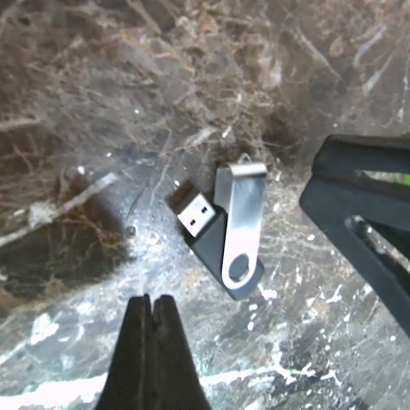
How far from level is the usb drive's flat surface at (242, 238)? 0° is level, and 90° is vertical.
1°
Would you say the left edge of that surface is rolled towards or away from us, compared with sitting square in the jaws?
towards
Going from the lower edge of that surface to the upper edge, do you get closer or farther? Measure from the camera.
closer
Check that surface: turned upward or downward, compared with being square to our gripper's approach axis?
up
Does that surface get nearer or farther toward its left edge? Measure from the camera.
nearer
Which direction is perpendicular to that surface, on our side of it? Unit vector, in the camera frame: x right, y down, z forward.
(0.54, 0.40, -0.74)
